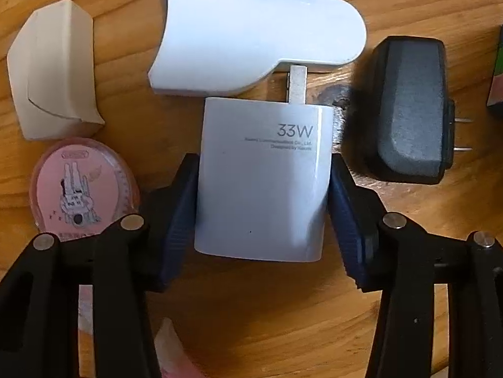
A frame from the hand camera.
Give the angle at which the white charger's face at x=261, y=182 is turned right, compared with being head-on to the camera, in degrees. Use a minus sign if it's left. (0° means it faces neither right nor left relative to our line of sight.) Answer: 1
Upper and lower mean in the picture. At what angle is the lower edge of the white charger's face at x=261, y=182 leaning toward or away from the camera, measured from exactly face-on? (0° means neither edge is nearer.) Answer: 6° away
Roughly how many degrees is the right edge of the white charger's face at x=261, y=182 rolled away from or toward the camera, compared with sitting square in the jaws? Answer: 0°
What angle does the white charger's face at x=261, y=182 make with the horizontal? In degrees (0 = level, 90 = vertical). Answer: 2°
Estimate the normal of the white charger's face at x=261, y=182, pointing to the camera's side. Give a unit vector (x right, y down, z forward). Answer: x=-0.01, y=0.12, z=-0.99
